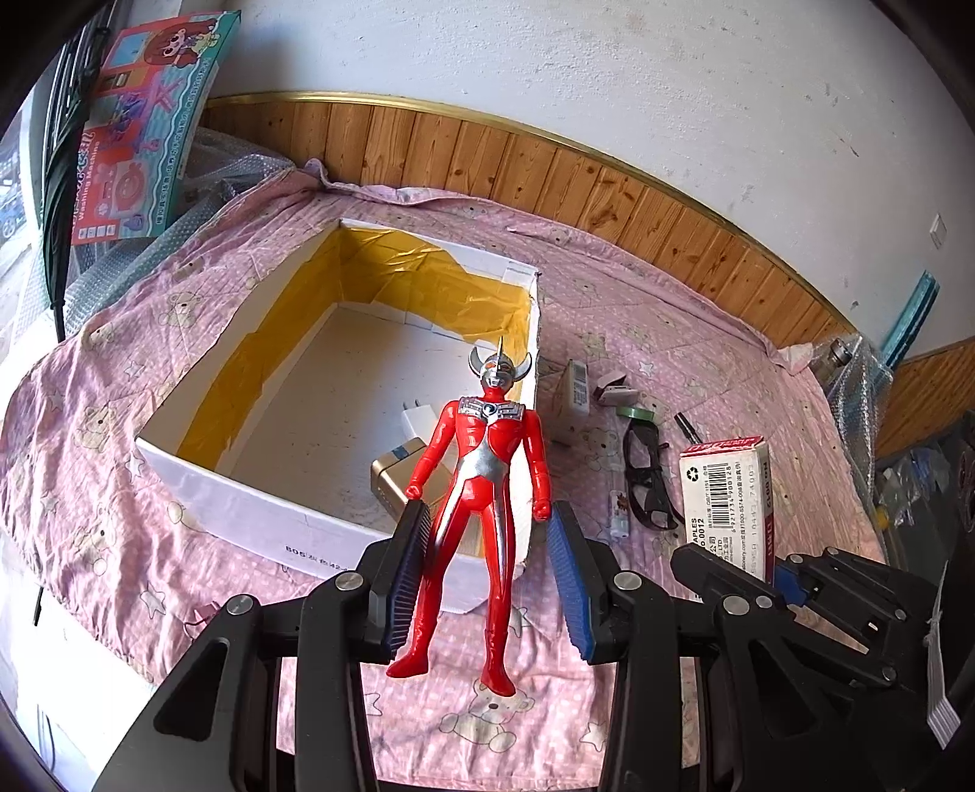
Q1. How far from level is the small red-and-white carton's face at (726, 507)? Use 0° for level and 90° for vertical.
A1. 84°.

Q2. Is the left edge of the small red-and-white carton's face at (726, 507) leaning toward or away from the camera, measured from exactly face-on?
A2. Away.

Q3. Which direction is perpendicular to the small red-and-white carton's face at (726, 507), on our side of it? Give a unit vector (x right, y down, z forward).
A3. (-0.86, 0.06, -0.51)

